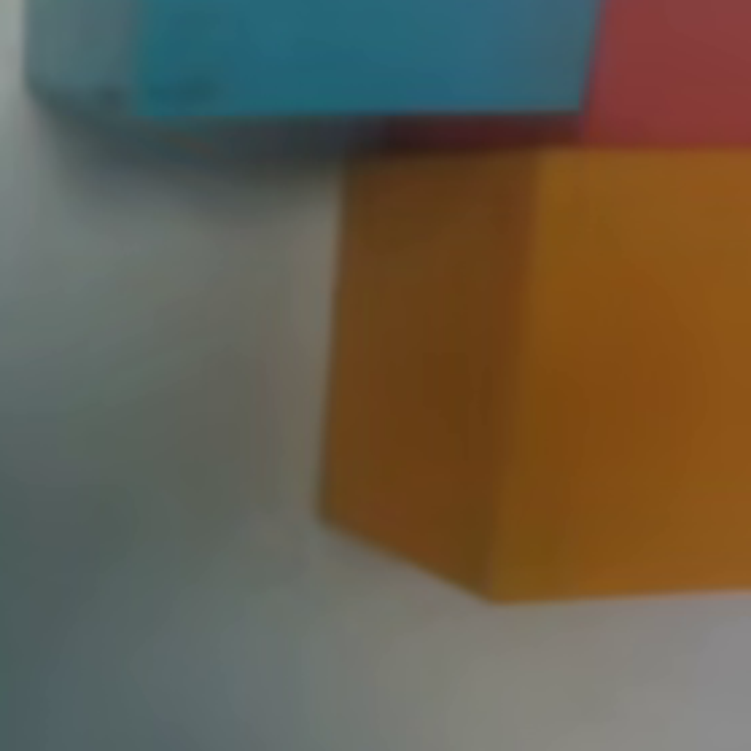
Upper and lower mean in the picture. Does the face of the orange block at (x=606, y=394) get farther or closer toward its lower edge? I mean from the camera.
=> Farther
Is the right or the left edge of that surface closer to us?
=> Left
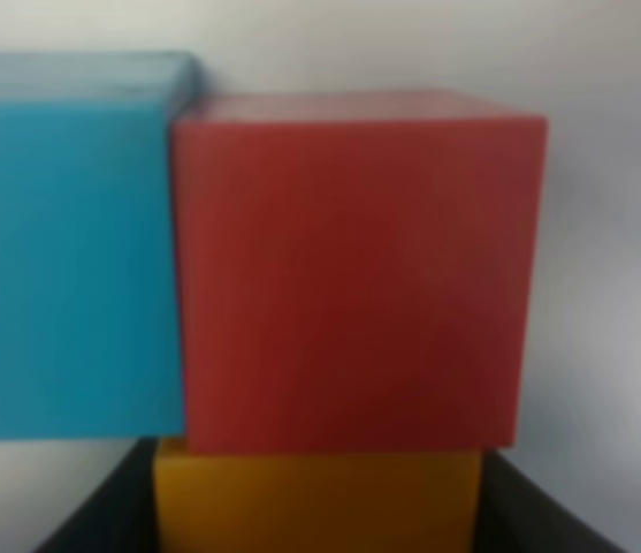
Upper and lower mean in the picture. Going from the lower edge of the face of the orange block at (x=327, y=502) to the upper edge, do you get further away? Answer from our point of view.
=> No
